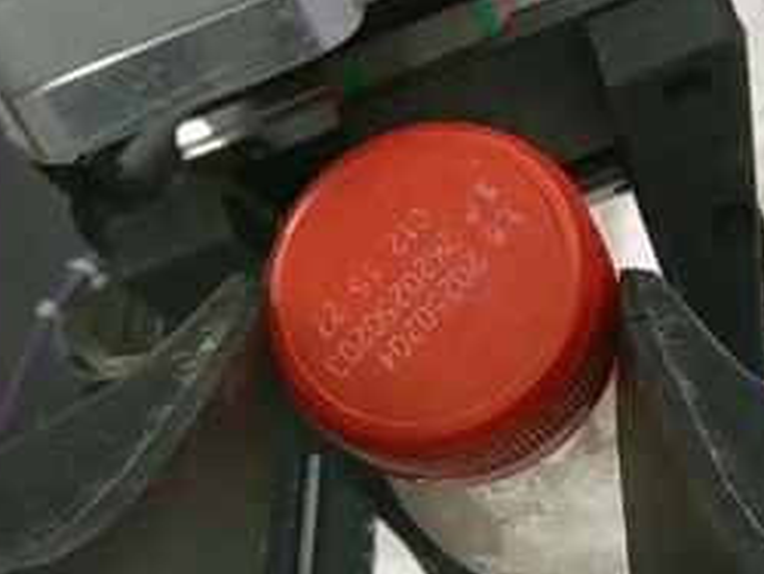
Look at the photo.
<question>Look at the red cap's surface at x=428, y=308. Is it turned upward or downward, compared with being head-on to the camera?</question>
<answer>upward</answer>
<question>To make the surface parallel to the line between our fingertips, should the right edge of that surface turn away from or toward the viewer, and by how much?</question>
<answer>turn it 11 degrees away from the viewer</answer>
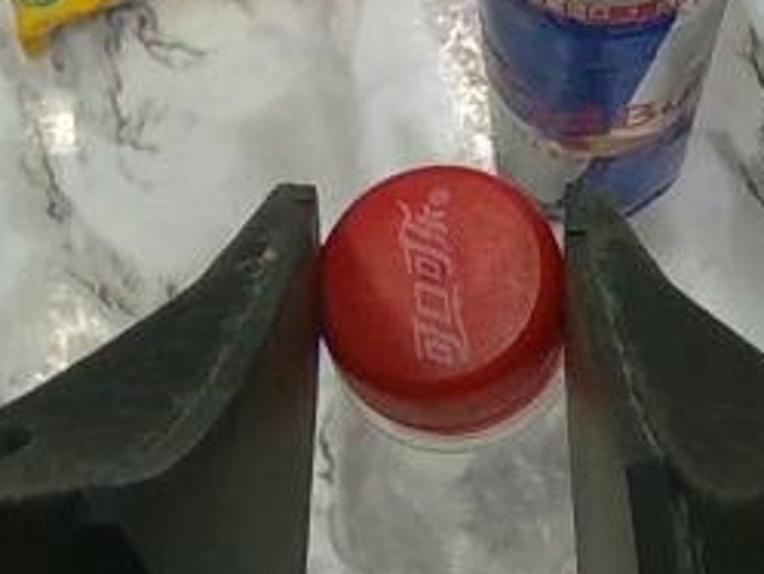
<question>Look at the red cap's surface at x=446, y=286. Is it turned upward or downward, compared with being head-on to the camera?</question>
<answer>upward</answer>
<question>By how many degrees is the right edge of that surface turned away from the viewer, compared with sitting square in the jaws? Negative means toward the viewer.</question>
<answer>-3</answer>
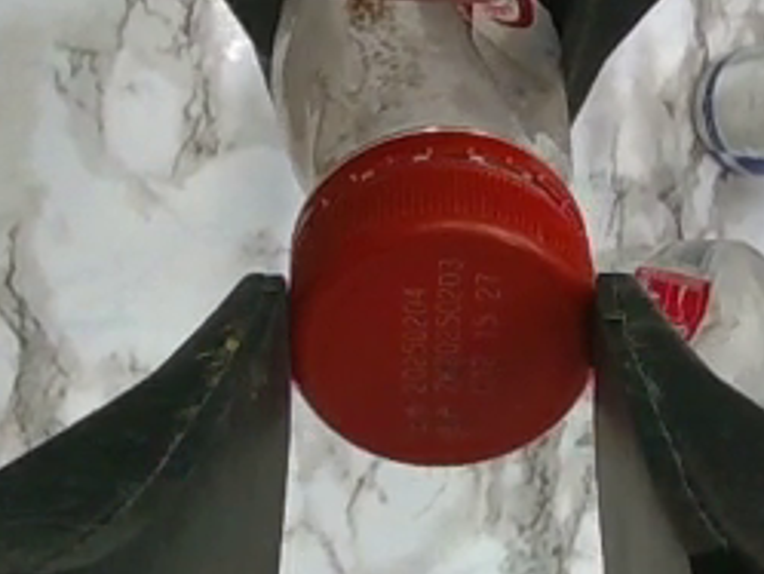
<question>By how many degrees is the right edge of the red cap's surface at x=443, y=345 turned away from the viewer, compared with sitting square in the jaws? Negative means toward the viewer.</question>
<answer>4</answer>
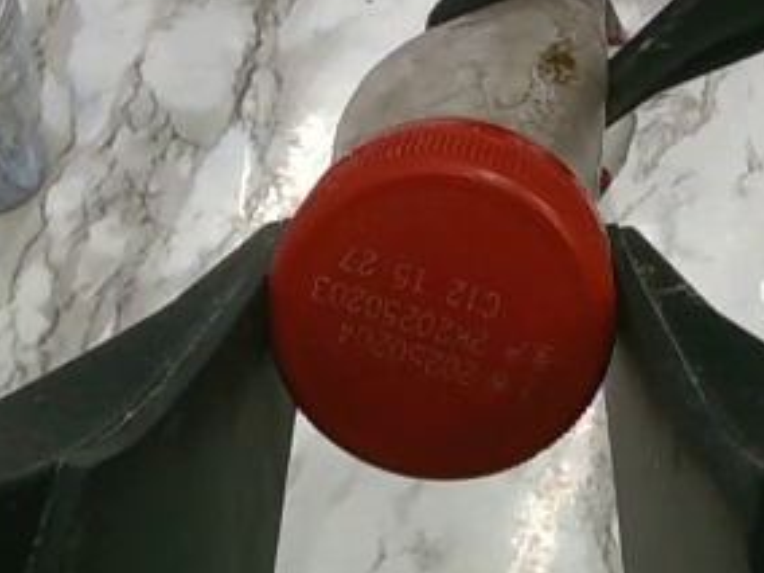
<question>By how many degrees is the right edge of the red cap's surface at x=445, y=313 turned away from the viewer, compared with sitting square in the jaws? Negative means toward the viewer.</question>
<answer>-3</answer>
